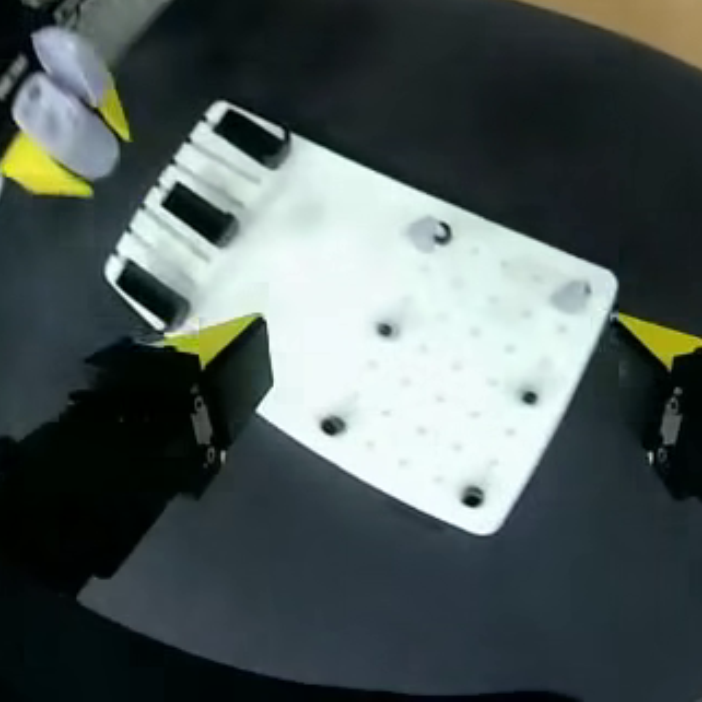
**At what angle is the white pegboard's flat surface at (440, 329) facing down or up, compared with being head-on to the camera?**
7 degrees up.

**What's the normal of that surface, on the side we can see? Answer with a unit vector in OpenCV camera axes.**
(-0.27, -0.08, -0.96)

